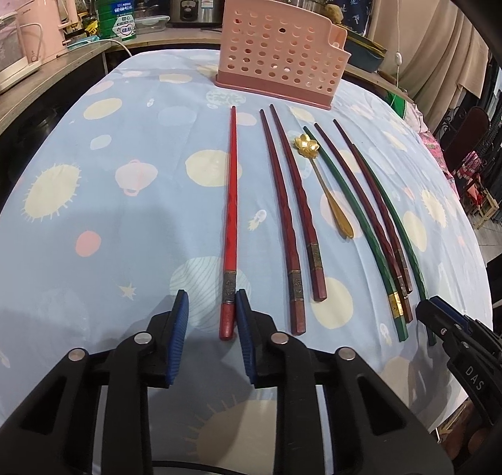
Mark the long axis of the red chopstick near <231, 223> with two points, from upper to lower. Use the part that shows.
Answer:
<233, 106> and <225, 340>
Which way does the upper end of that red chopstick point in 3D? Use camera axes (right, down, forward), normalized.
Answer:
(-0.01, -0.87, 0.50)
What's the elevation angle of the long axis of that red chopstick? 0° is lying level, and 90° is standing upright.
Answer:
0 deg
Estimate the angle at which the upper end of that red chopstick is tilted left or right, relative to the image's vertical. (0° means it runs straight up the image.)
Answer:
Right by 2 deg
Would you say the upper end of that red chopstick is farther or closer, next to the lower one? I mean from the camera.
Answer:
Farther
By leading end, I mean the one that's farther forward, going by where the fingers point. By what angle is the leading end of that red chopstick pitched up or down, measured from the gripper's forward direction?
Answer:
Up by 45 deg
